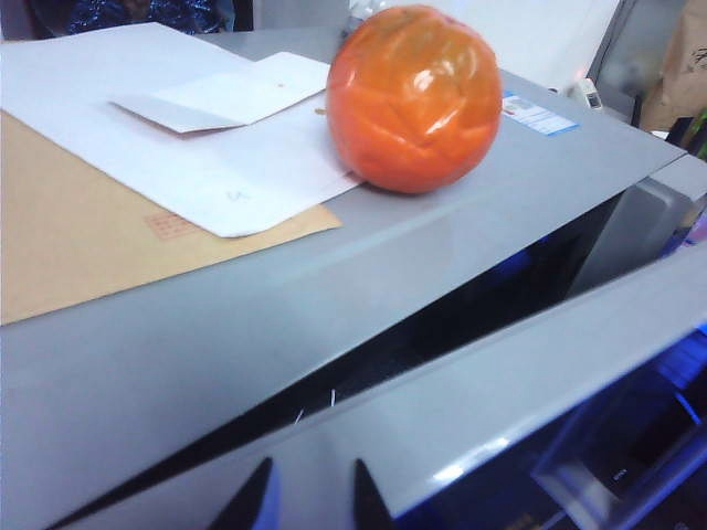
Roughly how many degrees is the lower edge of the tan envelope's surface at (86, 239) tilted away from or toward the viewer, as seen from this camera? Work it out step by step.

Normal (right, down, forward): x=0.17, y=-0.76, z=-0.63
Result: 53° toward the viewer.

